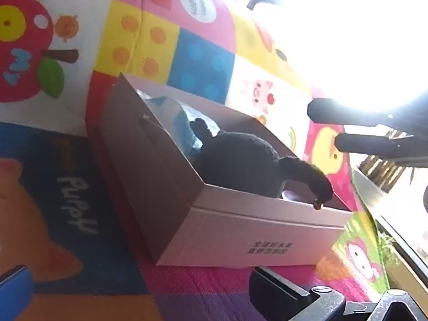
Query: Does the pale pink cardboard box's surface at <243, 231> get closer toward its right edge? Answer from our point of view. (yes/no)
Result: No
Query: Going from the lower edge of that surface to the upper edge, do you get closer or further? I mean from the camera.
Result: Closer
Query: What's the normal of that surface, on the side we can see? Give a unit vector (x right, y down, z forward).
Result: (0.46, 0.53, -0.72)
